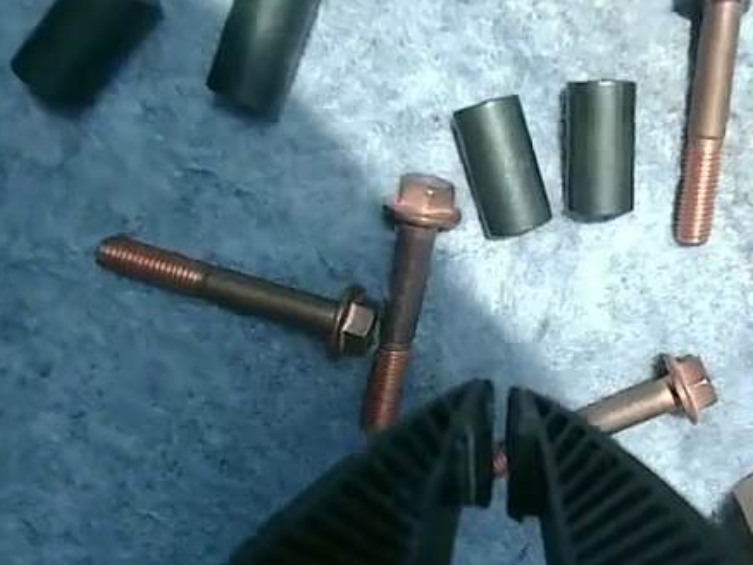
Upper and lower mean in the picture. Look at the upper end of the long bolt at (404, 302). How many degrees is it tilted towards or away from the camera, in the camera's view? 24 deg towards the camera
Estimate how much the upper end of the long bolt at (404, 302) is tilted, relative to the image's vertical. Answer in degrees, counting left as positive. -13
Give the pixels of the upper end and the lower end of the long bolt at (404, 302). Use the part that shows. (432, 176) and (374, 432)
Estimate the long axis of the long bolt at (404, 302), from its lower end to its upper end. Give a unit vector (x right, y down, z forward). [0.18, -0.91, -0.37]
